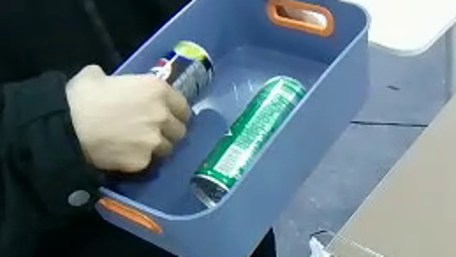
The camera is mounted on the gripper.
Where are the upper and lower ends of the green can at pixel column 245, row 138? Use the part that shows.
column 294, row 78 and column 198, row 199
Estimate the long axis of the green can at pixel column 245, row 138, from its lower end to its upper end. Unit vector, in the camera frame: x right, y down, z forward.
[0.54, -0.68, 0.49]
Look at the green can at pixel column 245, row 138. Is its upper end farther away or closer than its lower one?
farther away
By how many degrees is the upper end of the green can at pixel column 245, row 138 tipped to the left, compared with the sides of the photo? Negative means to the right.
-38
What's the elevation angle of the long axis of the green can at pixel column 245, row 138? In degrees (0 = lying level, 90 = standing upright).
1 degree
